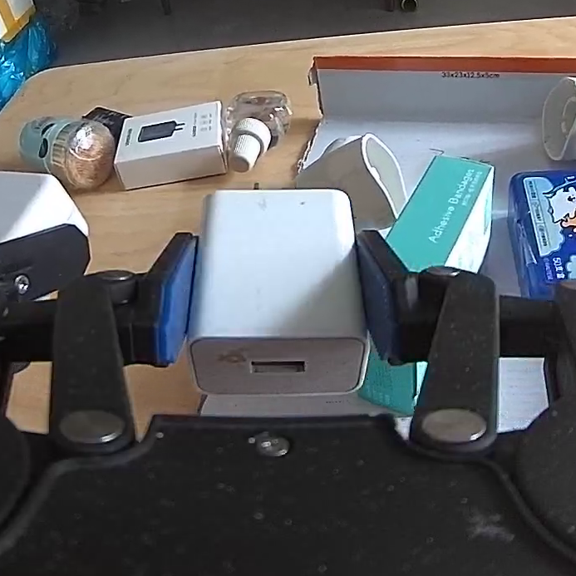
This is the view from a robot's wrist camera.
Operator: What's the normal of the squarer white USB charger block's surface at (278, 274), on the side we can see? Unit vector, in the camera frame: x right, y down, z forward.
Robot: (0.00, -0.58, -0.82)
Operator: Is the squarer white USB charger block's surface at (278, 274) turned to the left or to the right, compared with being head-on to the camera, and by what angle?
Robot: 1° left
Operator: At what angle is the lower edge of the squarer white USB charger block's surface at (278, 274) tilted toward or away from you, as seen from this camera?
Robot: 37° toward
